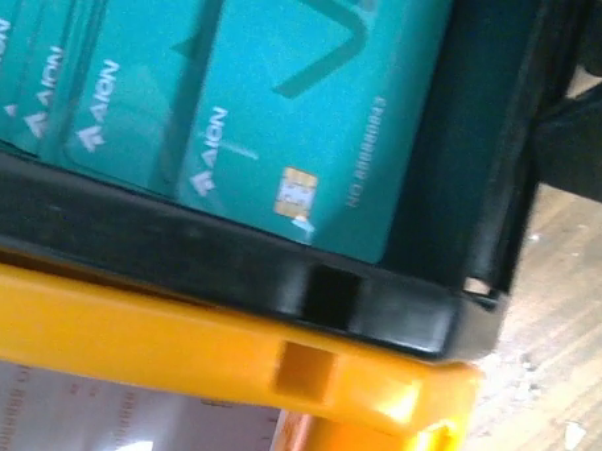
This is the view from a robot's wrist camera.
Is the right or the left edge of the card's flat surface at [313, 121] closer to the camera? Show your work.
Normal (right, down, forward): [0.37, 0.00, -0.93]
Result: left
